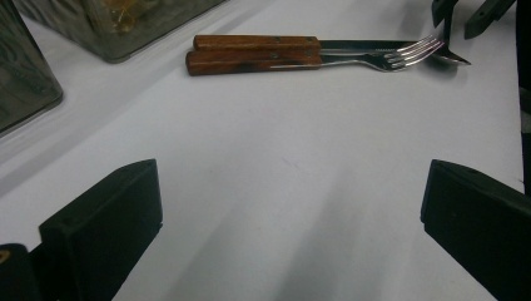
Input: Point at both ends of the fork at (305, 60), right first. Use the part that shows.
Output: (440, 60) and (186, 61)
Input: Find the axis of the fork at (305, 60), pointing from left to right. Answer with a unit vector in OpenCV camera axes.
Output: (0.95, -0.10, 0.28)
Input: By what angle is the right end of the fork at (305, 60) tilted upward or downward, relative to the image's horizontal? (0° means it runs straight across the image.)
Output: 0 degrees.
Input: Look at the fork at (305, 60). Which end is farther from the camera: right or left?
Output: The right end.
